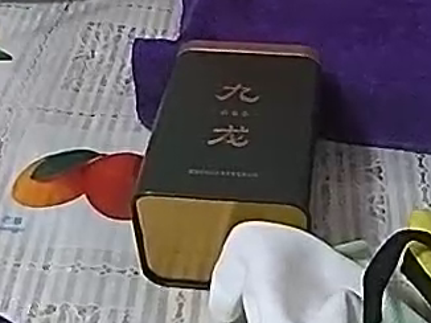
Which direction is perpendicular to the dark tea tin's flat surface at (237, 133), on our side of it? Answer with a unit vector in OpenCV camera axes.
(-0.05, -0.73, -0.68)
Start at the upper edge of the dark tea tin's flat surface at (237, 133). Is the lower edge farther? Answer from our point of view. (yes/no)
No.
